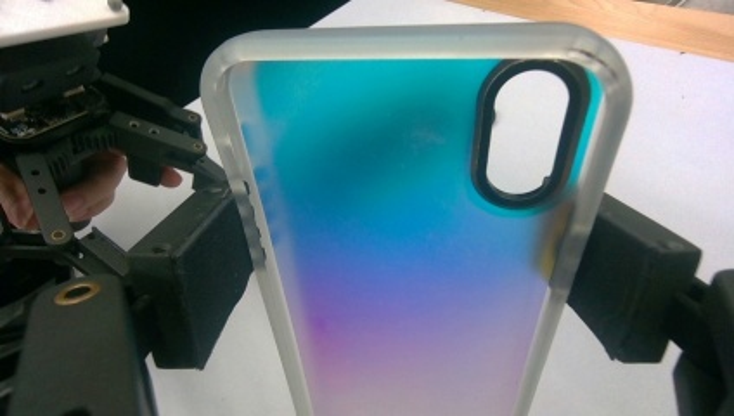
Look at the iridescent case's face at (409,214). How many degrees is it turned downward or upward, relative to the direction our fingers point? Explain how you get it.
Normal (right, down, forward): (-0.11, 0.52, -0.85)
Fingers: (-0.01, -0.29, 0.96)
Result: Downward by 15°
